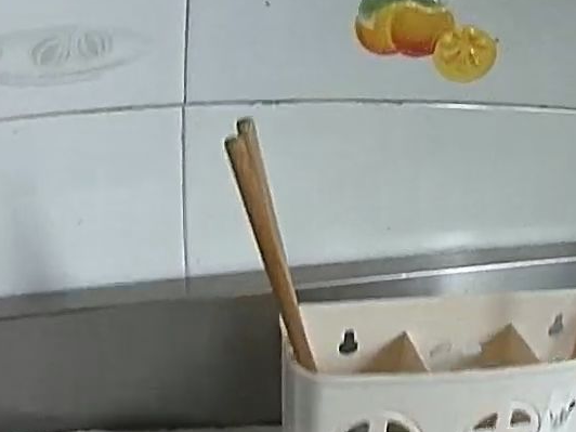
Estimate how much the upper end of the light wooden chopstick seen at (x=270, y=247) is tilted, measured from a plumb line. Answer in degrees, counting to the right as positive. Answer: -16
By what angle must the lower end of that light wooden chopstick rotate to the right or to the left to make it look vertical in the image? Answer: Turn it 16 deg left
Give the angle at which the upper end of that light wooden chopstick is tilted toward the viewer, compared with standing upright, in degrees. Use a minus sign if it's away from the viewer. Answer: 3
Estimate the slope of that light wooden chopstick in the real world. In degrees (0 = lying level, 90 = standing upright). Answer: 74 deg
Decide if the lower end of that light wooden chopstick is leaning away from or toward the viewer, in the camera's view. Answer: Away
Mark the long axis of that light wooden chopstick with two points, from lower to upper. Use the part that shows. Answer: (x=309, y=372) and (x=235, y=121)
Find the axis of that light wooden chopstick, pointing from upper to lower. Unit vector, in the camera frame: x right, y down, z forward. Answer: x=0.24, y=0.88, z=0.42
